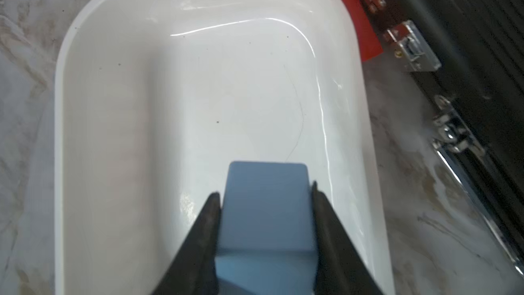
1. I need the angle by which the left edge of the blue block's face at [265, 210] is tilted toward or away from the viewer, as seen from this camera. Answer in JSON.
{"direction": "toward", "degrees": 3}
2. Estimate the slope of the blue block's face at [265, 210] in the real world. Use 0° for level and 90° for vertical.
56 degrees
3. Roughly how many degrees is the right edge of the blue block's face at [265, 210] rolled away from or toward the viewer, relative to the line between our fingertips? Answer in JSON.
{"direction": "away", "degrees": 3}
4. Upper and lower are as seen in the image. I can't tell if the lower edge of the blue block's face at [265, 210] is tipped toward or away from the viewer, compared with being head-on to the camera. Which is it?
toward
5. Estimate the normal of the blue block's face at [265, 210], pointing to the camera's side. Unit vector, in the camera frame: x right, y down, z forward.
(0.04, -0.68, -0.73)
